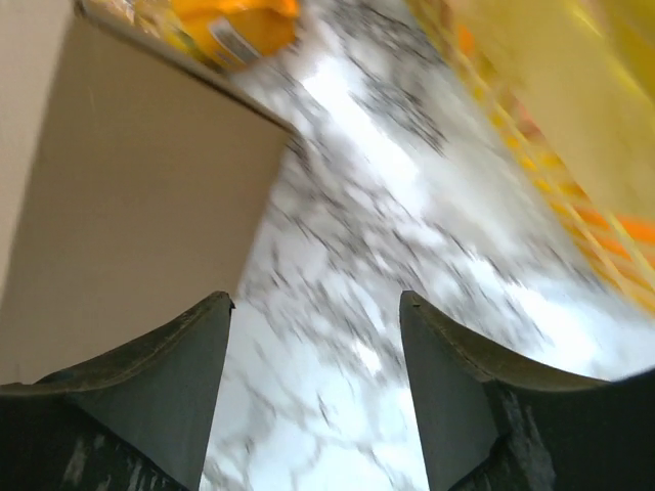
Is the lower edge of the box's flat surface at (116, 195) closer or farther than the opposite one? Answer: Farther.
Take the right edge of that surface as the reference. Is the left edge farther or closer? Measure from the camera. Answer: Closer.
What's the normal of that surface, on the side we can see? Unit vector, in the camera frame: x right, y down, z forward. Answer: (0.91, 0.37, -0.20)
